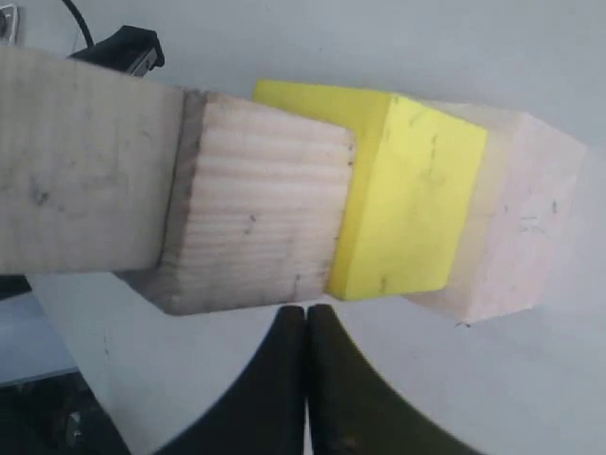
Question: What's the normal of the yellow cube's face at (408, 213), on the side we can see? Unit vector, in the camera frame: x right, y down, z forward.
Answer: x=0.66, y=0.30, z=-0.69

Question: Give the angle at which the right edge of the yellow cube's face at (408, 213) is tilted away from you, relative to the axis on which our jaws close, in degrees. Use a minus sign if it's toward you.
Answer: 40

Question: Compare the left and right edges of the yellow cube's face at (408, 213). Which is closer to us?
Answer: the left edge

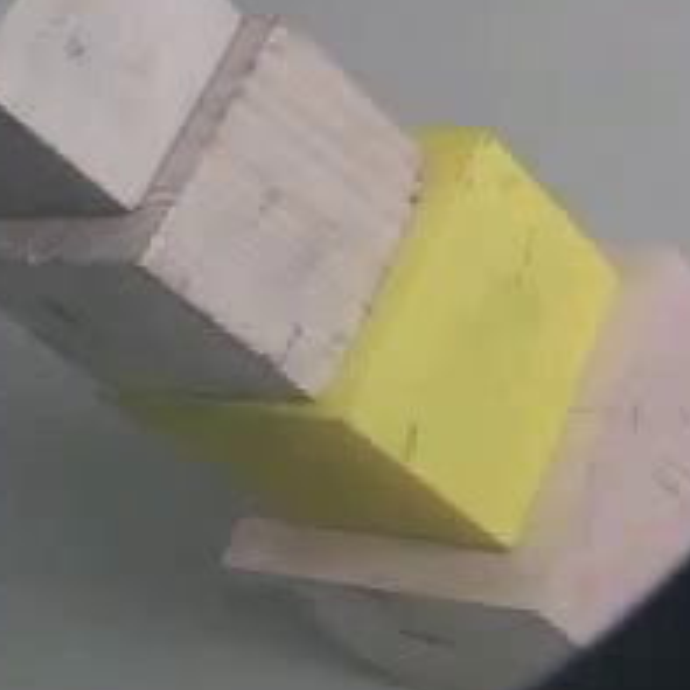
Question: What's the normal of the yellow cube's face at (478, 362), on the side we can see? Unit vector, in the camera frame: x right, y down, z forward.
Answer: x=0.74, y=0.05, z=-0.67

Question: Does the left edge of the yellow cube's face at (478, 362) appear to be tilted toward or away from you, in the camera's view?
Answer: toward me

